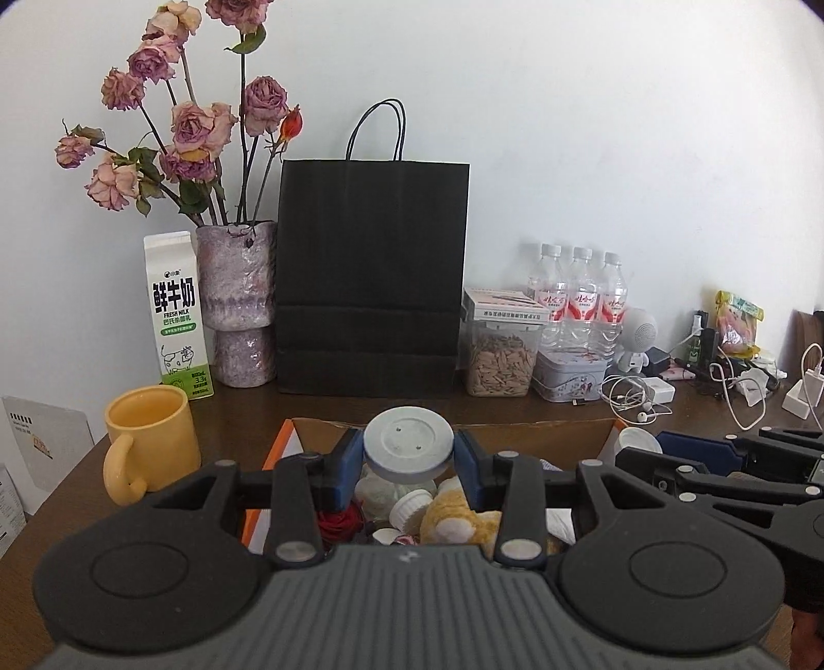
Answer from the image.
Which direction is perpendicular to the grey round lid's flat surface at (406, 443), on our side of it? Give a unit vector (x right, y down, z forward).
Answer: x=-0.02, y=-0.79, z=-0.61
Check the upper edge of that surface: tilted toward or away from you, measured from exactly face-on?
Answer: away
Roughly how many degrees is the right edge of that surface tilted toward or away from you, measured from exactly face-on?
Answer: 2° toward
